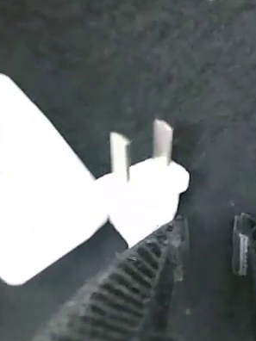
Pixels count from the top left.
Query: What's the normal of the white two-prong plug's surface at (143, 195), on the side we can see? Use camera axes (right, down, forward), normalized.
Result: (-0.19, 0.27, -0.94)
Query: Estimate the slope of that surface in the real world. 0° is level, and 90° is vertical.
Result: 1°
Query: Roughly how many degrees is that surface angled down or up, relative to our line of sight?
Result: down by 19°
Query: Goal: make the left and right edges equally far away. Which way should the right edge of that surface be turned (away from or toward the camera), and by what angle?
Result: turn it away from the camera by 9°
